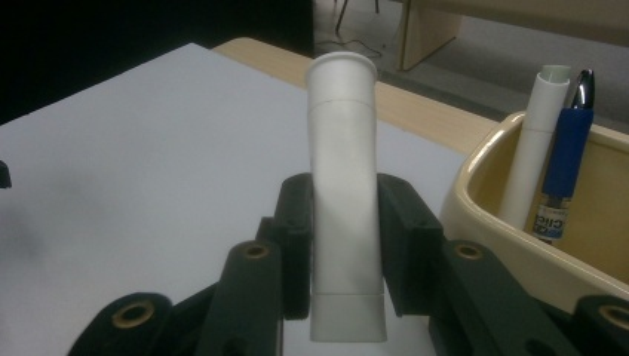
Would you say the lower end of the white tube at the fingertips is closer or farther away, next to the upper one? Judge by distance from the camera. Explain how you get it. Ends: lower <348, 342>; upper <338, 52>
Axis, upper to lower (right, down, forward): [0.00, 0.94, -0.33]
Result: closer
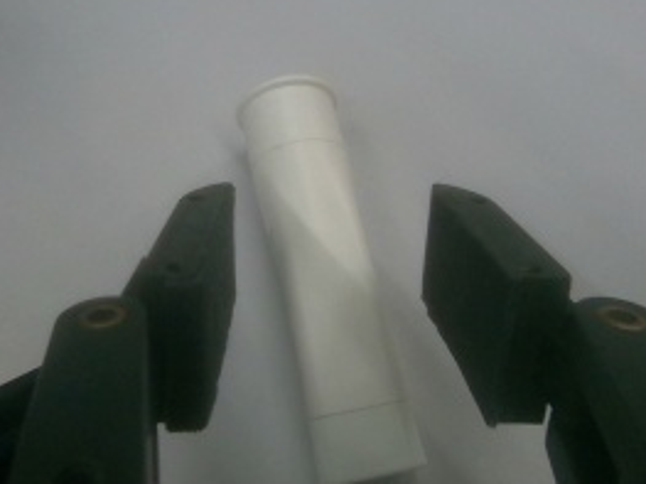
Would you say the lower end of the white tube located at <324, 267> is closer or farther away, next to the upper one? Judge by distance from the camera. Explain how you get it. Ends: lower <376, 476>; upper <277, 79>
Axis, upper to lower (right, down, forward): [0.23, 0.90, -0.36]
Result: closer
